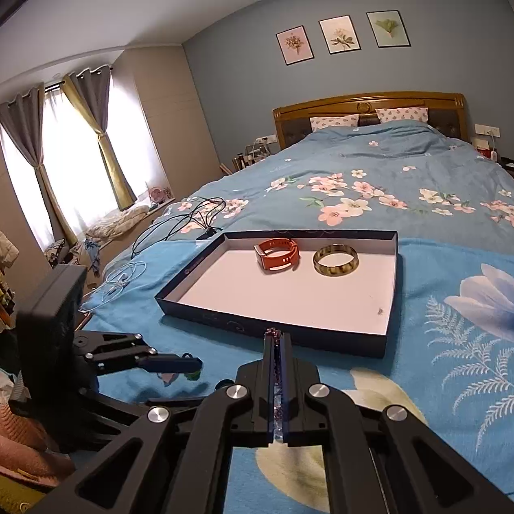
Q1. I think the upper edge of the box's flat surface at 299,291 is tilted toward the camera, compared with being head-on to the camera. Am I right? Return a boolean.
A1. false

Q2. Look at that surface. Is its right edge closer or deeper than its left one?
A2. closer

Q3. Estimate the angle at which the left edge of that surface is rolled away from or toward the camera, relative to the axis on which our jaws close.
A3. 14° away

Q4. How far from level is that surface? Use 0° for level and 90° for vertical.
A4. 0°

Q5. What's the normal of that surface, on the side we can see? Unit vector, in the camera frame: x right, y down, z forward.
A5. x=-0.28, y=-0.83, z=-0.48

